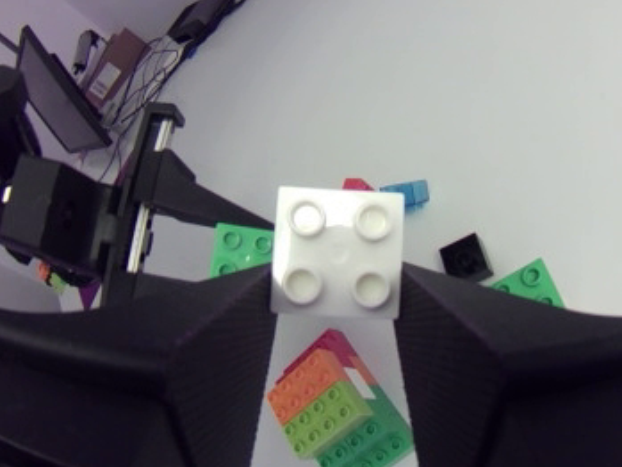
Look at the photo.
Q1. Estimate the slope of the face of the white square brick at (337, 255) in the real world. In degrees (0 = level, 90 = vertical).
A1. 46 deg

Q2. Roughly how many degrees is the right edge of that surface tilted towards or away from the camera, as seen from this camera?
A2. 4 deg away from the camera

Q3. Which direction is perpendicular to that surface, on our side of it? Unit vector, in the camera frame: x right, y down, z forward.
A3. (0.01, -0.02, -1.00)

